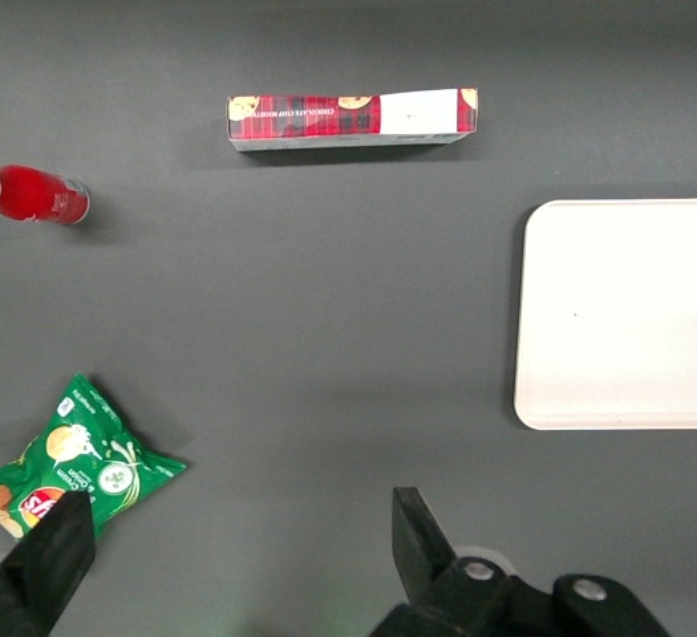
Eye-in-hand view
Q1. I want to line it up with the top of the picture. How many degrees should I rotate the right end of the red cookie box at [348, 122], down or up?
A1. Turn it down by 2 degrees.

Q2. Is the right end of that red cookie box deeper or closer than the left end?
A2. Deeper.

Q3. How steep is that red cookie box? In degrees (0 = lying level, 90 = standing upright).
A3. 3 degrees.

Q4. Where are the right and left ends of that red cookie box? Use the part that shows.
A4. [477, 118] and [227, 126]

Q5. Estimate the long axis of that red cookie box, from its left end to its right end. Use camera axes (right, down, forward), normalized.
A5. (0.98, -0.05, 0.17)

